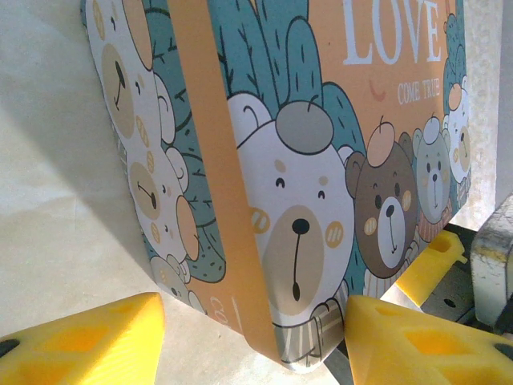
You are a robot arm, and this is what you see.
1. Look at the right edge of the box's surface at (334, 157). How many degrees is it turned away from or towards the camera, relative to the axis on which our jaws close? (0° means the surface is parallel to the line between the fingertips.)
42 deg away from the camera
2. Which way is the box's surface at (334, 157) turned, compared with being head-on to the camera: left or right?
Right
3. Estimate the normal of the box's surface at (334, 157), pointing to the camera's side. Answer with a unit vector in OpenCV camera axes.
[0.67, 0.03, -0.74]
